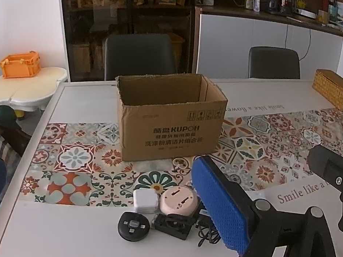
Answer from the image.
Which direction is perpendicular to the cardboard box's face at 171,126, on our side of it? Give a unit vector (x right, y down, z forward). x=0.24, y=0.60, z=-0.76
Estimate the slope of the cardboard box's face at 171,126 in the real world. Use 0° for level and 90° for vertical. 89°
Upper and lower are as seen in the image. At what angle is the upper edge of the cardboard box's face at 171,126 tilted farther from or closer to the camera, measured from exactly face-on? Closer by 38°
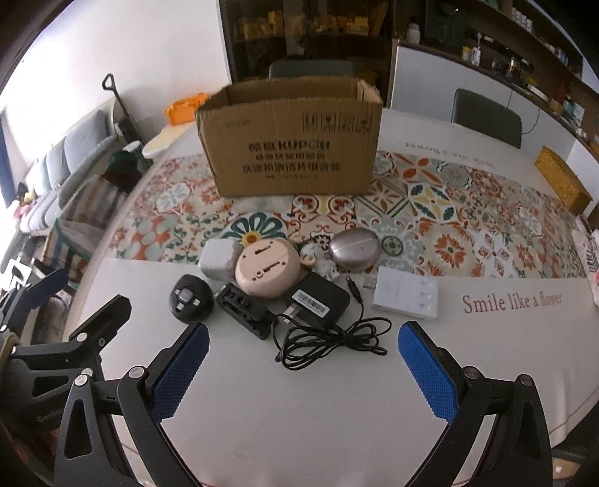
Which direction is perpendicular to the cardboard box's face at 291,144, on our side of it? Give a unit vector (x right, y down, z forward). x=-0.04, y=0.81, z=-0.59
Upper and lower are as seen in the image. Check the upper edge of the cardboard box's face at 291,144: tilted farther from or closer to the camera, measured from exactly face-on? Closer
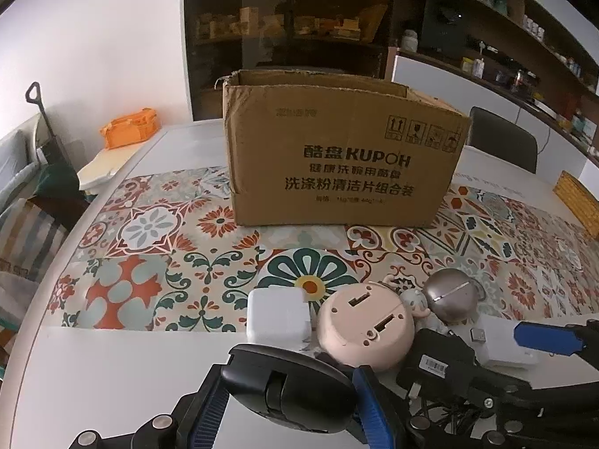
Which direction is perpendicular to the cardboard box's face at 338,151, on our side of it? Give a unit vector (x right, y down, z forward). x=0.11, y=0.63, z=-0.77
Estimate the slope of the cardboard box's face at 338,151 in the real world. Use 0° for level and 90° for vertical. 89°
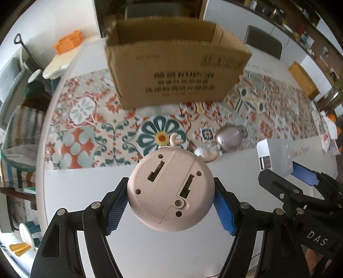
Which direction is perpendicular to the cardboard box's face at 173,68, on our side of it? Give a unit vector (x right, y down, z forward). x=0.19, y=0.92, z=-0.34
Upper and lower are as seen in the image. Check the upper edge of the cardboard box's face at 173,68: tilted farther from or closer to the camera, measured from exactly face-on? Closer
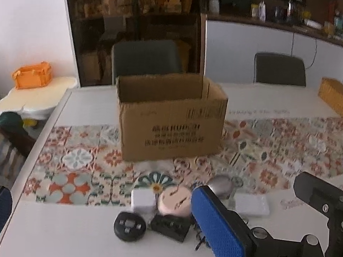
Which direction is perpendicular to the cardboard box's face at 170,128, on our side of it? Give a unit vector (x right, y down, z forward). x=0.20, y=0.57, z=-0.80
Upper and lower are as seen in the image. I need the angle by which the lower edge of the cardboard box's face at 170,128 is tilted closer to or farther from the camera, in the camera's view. Farther by 35°
